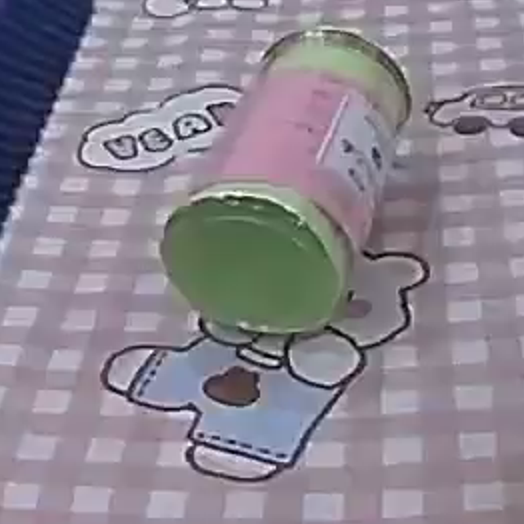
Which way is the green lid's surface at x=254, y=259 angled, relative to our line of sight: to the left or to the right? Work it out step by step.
Normal (right, down, forward): [-0.21, 0.58, -0.78]
Result: left
